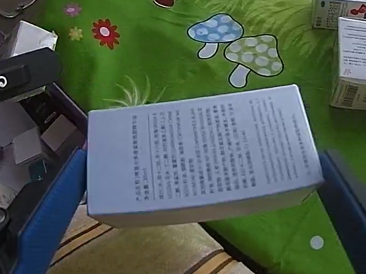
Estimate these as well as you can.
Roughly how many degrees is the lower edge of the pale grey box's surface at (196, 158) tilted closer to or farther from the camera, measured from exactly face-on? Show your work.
Normal (right, down, forward): [-0.09, -0.38, -0.92]
Result: 19° closer to the camera
